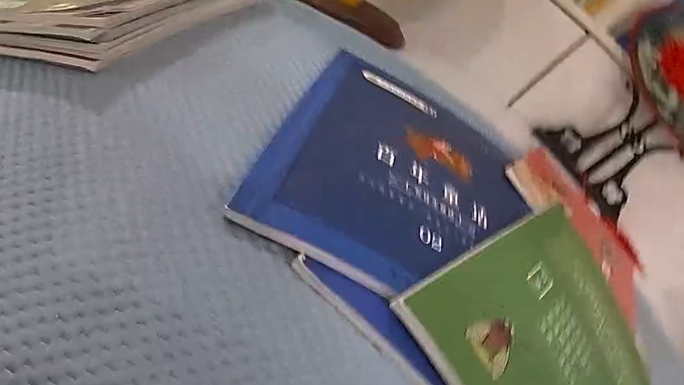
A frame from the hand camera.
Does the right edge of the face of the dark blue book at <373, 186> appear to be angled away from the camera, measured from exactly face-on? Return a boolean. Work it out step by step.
Normal (right, down, forward): (0.43, -0.68, -0.59)
Result: True
